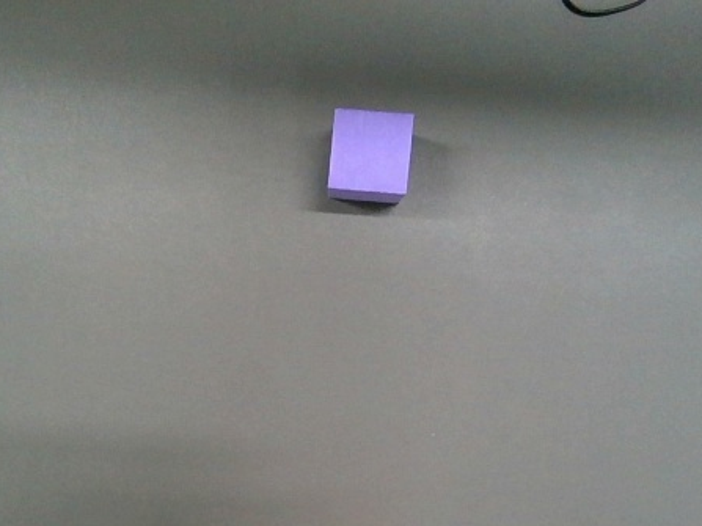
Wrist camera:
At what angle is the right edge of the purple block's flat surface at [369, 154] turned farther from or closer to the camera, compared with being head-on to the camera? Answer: farther by 3 deg
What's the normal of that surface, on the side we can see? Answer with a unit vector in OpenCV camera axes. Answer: x=0.02, y=-0.03, z=-1.00
